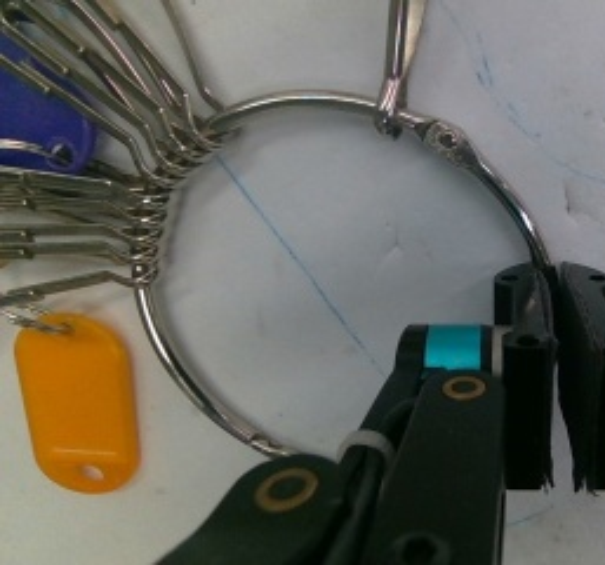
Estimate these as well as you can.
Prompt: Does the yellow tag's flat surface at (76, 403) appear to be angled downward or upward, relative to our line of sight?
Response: Downward

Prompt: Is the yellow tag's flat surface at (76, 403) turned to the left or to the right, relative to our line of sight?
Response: To the left

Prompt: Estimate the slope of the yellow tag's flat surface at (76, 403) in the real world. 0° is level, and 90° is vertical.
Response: 7°

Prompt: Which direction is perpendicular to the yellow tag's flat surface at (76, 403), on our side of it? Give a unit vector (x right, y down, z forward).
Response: (-0.26, 0.35, -0.90)

